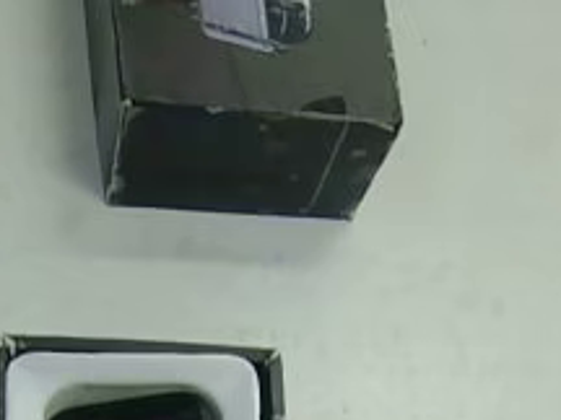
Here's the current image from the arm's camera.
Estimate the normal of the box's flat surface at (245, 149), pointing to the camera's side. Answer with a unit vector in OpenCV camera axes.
x=0.10, y=0.78, z=-0.62
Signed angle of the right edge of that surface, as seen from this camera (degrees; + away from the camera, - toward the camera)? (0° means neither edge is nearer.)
7
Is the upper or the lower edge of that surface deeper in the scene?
lower
